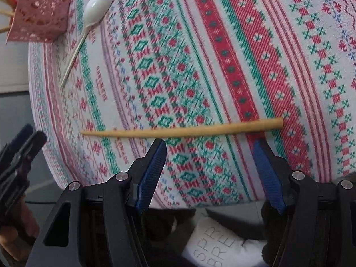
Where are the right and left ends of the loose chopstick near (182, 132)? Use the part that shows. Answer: (283, 123) and (81, 133)
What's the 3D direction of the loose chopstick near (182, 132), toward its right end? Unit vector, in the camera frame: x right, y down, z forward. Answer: [0.88, -0.05, -0.48]
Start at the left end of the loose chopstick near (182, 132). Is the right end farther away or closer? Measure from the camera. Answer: closer
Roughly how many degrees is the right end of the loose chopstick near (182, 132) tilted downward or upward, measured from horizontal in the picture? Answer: 3 degrees up
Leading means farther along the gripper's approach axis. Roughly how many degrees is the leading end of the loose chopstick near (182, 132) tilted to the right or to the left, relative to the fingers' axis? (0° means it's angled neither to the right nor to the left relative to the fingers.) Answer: 75 degrees left
